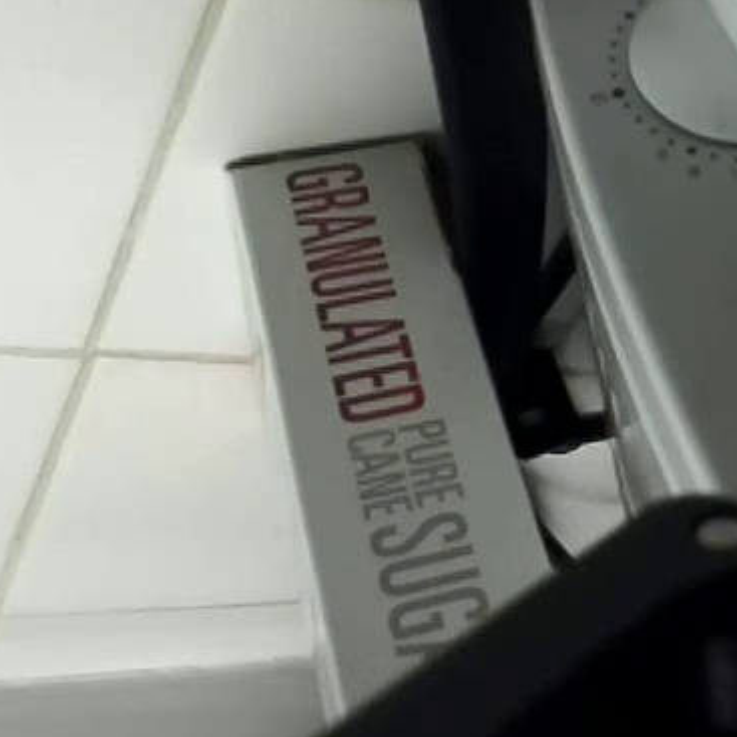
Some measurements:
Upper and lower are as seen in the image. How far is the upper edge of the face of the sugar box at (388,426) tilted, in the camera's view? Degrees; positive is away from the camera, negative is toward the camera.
30
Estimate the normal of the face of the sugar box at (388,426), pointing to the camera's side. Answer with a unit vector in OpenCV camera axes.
[-0.04, -0.53, -0.85]
